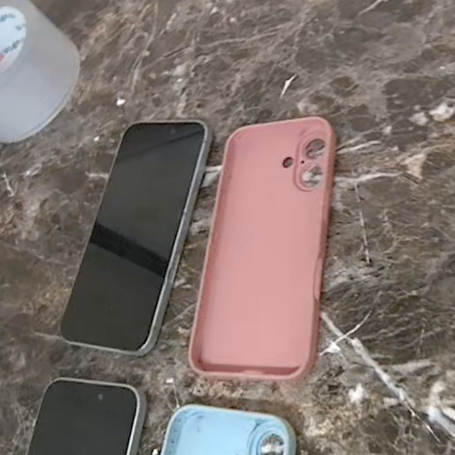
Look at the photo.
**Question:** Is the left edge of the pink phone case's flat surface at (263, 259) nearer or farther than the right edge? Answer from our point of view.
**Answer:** Farther.

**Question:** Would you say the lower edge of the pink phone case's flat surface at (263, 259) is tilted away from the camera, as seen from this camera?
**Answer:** Nope.

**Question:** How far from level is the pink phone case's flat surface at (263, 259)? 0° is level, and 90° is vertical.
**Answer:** 1°.

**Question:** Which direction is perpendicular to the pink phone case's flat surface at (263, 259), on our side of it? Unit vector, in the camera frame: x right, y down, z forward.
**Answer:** x=-0.48, y=-0.38, z=-0.79

